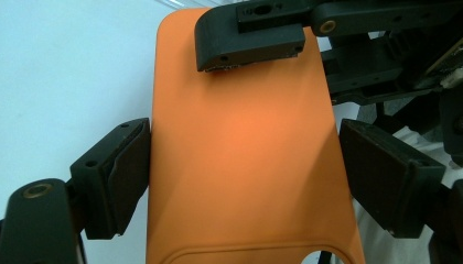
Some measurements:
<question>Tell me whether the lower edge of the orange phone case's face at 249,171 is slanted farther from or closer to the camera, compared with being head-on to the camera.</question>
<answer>closer to the camera</answer>
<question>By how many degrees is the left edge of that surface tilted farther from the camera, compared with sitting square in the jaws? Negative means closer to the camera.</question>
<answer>-1</answer>
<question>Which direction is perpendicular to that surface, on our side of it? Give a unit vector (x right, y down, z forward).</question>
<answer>x=0.03, y=-0.32, z=-0.95</answer>
